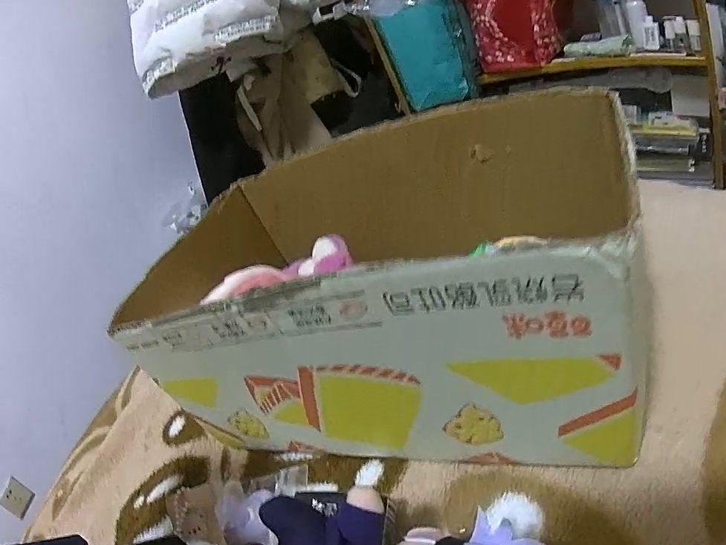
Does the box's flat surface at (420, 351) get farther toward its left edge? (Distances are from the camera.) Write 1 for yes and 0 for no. 1
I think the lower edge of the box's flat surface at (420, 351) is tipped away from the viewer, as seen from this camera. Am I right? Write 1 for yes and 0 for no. 1
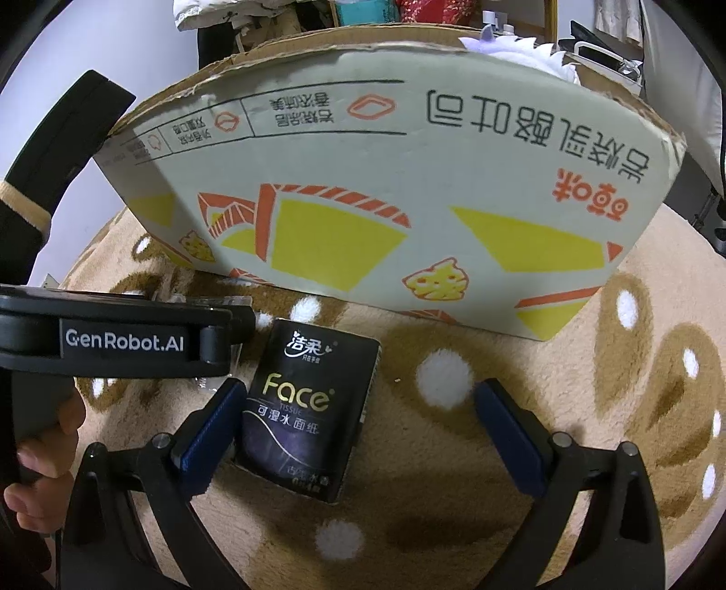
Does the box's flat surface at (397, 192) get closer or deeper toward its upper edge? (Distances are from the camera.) Closer.
